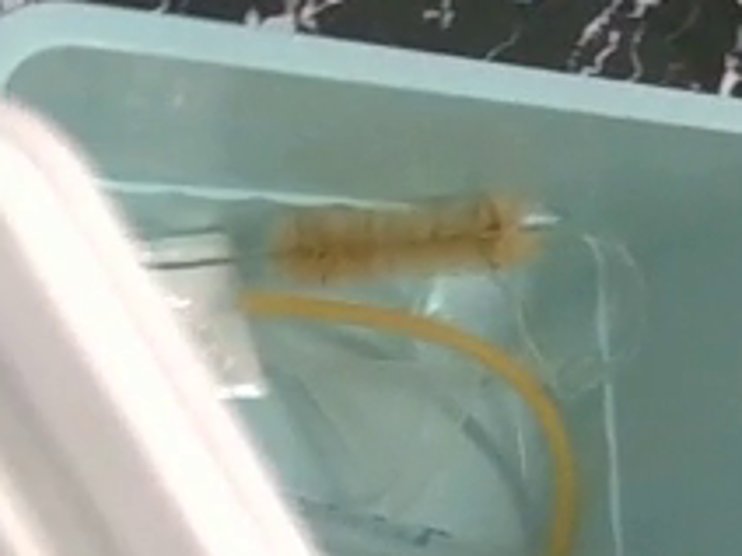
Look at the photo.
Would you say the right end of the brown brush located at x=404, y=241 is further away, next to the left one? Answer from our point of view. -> yes
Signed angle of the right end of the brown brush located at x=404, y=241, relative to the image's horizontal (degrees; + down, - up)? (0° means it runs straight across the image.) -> -4
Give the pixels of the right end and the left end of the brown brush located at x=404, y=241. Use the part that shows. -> x=538, y=231 and x=270, y=252
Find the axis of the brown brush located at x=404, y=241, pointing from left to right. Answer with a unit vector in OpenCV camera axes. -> [0.98, -0.08, 0.19]
